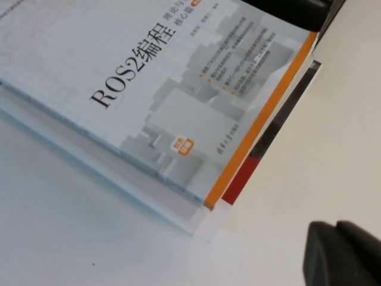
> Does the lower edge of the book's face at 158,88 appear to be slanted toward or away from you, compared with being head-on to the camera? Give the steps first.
Normal (right, down, forward): [0.06, -0.46, -0.89]
Result: toward
